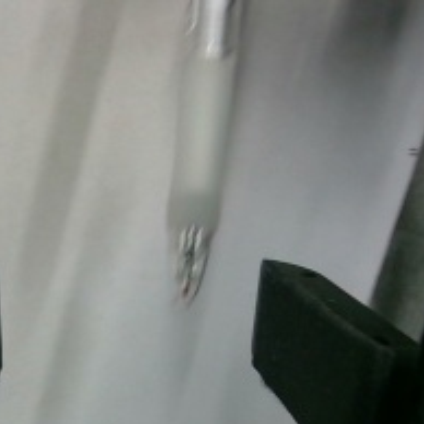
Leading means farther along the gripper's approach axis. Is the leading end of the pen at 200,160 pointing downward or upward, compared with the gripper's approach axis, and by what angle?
73° upward
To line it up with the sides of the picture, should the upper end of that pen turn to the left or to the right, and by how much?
Turn it 7° to the left
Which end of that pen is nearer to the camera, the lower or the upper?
The lower end
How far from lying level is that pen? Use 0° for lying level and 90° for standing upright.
0°
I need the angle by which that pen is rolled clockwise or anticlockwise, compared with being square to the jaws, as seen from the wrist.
7° clockwise
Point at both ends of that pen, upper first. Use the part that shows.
220,1 and 183,300
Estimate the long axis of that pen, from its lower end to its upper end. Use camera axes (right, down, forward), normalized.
[0.11, -0.99, 0.10]
